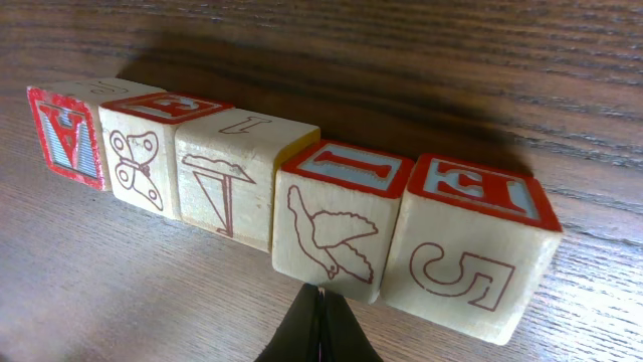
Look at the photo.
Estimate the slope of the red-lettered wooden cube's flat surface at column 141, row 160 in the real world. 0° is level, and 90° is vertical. 0 deg.
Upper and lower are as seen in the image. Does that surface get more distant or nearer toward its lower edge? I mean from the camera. More distant.
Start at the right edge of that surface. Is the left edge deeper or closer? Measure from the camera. Deeper.
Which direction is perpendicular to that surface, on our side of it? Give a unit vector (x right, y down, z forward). x=-0.37, y=0.36, z=-0.86
